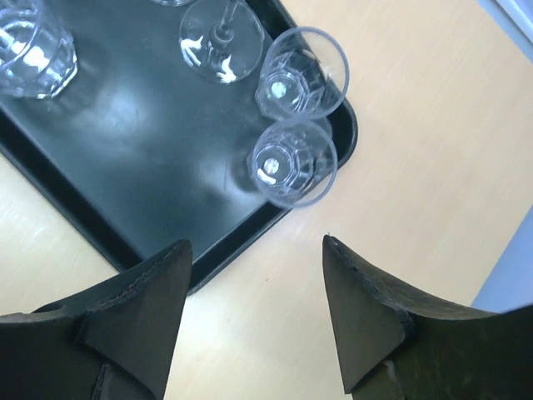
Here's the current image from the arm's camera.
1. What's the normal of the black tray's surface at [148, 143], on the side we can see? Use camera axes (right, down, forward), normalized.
(0.24, 0.07, -0.97)
